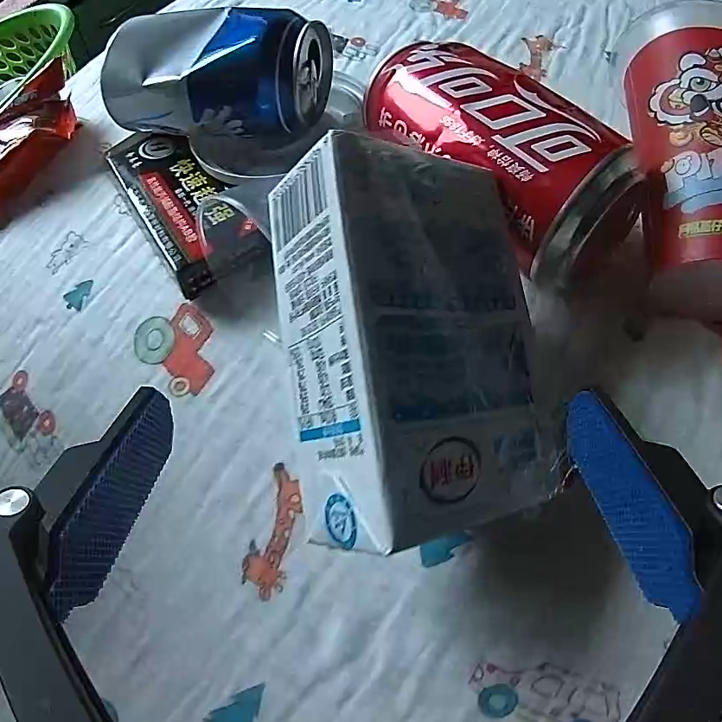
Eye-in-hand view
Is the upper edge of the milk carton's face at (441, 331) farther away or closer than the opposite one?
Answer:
Farther away
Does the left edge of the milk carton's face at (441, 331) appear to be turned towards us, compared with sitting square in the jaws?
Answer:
Yes
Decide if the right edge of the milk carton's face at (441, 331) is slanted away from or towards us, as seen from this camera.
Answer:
Away from us
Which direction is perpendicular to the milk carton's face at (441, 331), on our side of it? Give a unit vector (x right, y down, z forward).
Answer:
[0.57, -0.21, -0.80]
